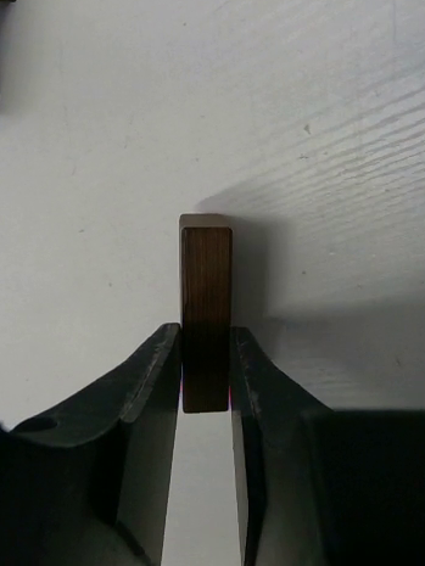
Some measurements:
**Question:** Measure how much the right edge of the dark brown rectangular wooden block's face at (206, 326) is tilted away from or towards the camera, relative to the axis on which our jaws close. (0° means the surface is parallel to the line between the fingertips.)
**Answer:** 5 degrees away

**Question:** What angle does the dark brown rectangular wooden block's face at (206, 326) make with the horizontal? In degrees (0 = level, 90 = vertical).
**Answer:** 37 degrees

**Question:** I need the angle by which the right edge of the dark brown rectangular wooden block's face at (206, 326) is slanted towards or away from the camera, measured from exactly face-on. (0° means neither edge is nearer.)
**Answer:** 3 degrees away

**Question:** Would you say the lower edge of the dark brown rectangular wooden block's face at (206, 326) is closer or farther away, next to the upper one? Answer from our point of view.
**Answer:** Farther away

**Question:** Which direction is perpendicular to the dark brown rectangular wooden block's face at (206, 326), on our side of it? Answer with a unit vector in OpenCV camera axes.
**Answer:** x=0.06, y=0.26, z=-0.96

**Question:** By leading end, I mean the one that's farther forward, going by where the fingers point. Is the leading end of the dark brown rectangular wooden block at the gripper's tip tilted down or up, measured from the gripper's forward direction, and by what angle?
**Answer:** 54 degrees up

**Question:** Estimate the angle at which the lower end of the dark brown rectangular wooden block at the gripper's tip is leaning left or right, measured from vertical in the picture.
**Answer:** 0 degrees

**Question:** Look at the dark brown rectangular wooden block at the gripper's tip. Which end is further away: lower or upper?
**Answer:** Lower

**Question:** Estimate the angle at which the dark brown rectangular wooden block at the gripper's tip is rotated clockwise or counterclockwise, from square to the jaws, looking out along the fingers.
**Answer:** 1 degree clockwise

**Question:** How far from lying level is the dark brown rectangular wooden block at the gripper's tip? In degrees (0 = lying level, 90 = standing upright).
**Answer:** 0 degrees

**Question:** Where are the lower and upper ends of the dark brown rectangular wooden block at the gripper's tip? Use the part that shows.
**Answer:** (205, 411) and (207, 215)

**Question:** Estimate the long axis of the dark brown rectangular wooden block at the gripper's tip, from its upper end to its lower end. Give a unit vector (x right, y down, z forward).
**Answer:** x=-0.01, y=0.97, z=0.25

